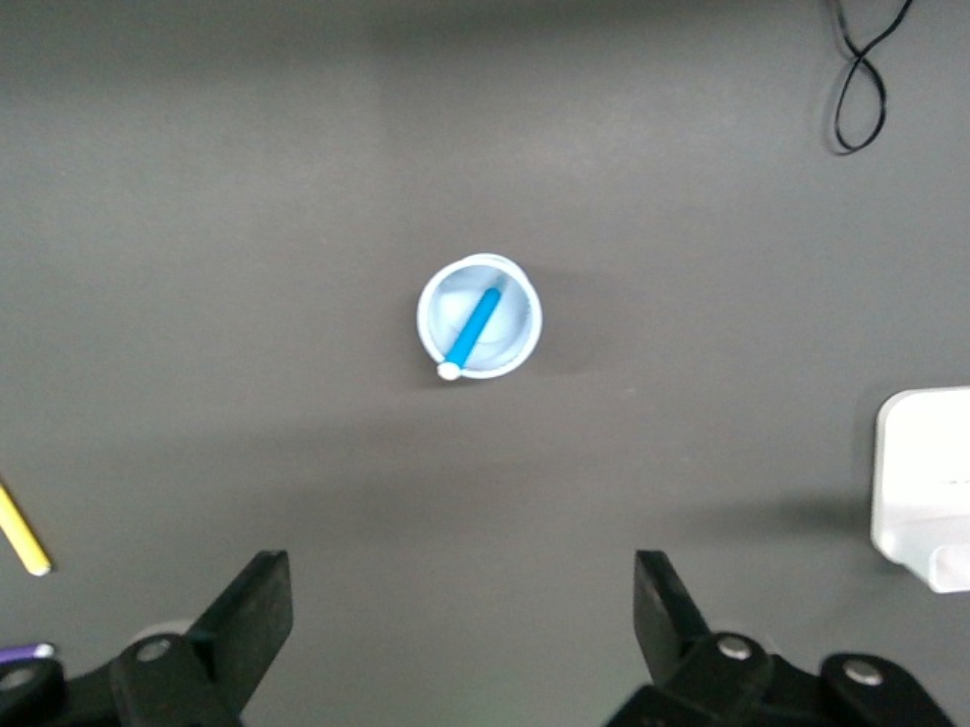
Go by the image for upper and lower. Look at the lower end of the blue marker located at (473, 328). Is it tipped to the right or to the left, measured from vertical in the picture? left
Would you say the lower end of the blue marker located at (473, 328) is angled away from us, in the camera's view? no
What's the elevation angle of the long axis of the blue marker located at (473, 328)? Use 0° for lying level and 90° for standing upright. 51 degrees
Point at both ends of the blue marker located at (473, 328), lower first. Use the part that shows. (444, 379) and (503, 276)
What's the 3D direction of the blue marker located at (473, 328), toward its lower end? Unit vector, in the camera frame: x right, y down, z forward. (-0.36, 0.69, -0.63)
